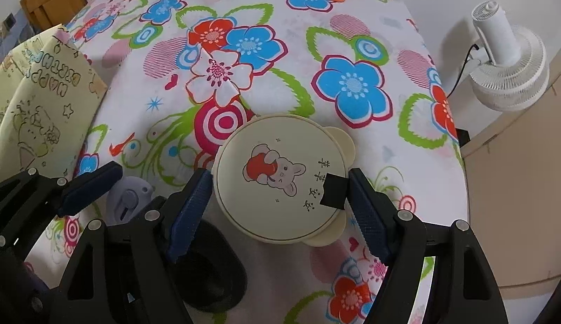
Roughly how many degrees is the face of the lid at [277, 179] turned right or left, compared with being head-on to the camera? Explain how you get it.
Normal (right, down, forward): x=0.00, y=-0.27, z=-0.96
Result: left by 1°

